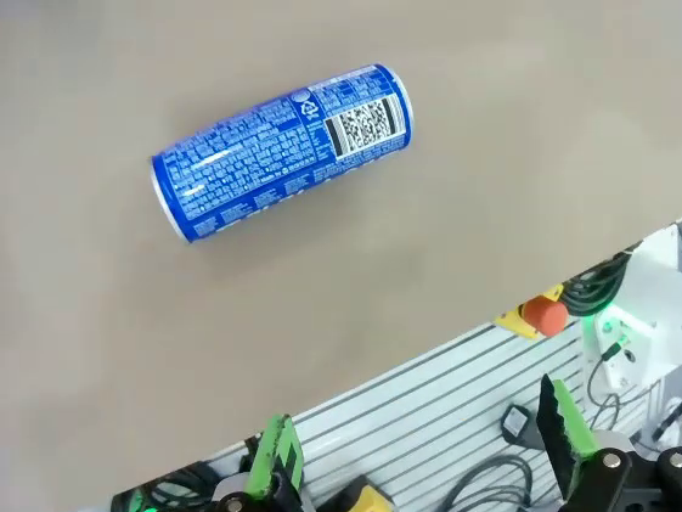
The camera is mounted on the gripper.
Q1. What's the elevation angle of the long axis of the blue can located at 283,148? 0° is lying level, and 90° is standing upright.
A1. 0 deg.

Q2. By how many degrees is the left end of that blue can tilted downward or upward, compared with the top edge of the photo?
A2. 24 deg downward.

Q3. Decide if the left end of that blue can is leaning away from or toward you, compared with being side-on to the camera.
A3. Toward me.

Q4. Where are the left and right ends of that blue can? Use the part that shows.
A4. 163,209 and 408,98

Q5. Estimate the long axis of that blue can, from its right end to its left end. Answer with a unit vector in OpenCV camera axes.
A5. x=-0.88, y=0.45, z=-0.15

